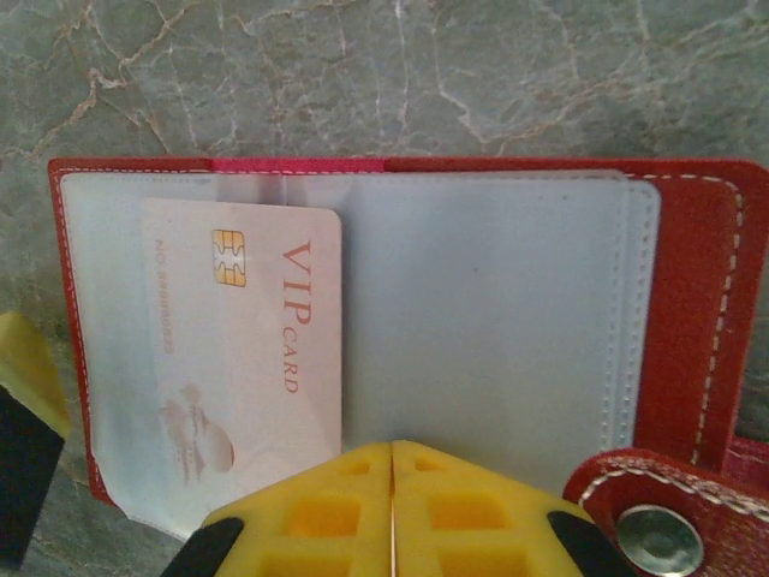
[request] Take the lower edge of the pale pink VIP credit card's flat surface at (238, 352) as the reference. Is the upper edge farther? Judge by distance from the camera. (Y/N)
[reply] N
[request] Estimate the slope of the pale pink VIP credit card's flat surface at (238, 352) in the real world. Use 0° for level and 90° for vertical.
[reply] 0 deg
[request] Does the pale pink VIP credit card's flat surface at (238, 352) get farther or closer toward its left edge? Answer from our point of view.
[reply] farther
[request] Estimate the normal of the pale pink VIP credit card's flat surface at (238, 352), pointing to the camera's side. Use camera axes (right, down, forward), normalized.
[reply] x=-0.45, y=0.19, z=-0.87
